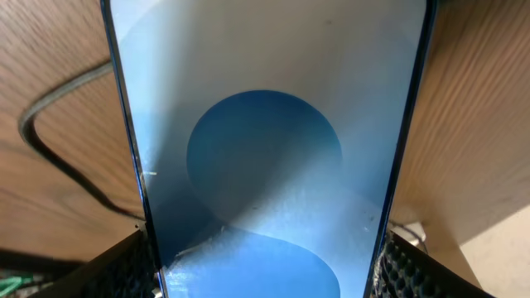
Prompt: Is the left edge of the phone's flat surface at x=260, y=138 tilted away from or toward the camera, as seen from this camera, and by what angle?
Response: 4 degrees away from the camera

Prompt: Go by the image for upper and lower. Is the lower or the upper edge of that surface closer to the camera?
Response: The upper edge

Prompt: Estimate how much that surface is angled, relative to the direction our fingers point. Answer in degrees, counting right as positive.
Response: -2

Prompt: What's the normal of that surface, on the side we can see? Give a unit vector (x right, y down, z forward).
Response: (-0.05, 0.38, -0.92)

